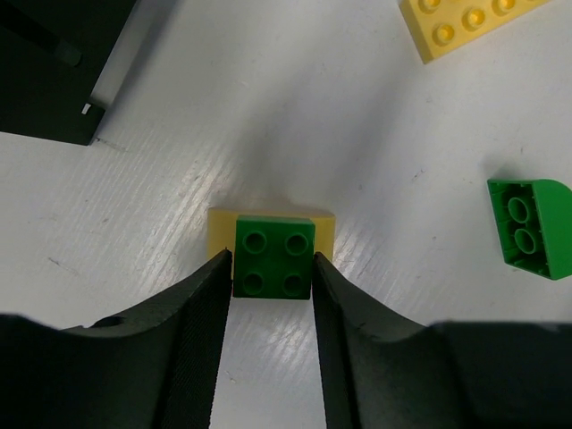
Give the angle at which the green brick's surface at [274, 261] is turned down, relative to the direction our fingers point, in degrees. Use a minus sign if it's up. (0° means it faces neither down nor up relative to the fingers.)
-45
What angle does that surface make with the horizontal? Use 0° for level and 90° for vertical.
2 degrees
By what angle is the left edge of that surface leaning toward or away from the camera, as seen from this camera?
1 degree toward the camera
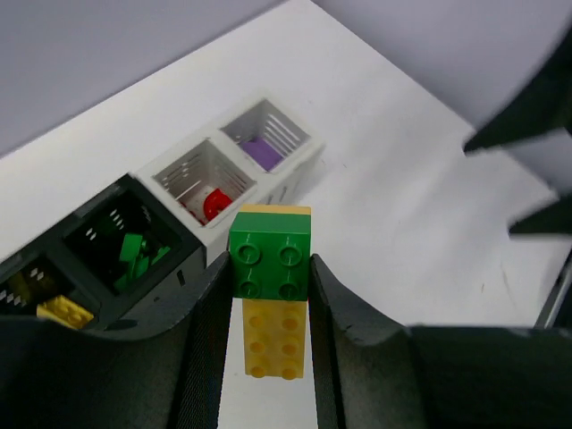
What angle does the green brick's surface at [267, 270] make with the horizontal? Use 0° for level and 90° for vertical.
45 degrees
